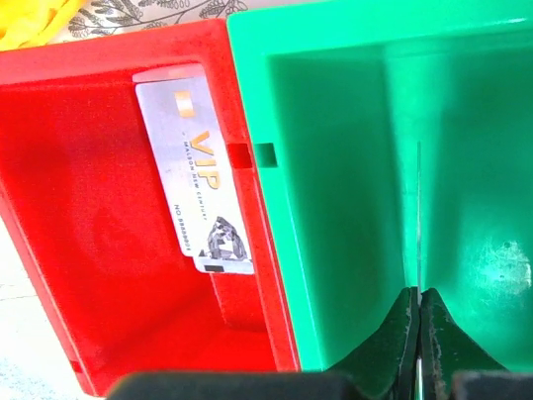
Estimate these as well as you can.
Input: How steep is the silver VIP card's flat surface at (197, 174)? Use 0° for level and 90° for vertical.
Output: 1 degree.
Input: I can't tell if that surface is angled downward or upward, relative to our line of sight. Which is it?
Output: Down.
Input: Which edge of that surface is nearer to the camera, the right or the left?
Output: Right.
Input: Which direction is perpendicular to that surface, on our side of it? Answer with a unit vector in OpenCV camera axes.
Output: [-0.56, 0.30, -0.77]
